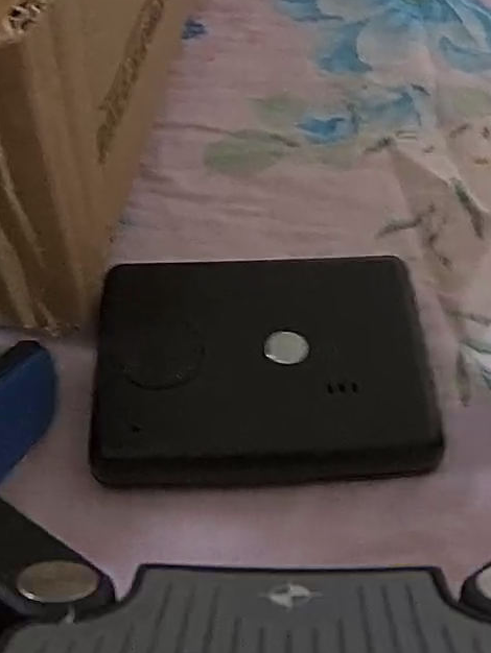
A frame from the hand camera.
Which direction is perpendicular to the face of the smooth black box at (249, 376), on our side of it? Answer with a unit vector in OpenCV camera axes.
(0.00, -0.57, -0.82)
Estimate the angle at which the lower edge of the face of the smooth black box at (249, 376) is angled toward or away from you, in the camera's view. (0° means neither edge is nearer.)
toward me by 31°
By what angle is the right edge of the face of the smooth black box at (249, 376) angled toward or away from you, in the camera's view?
0°
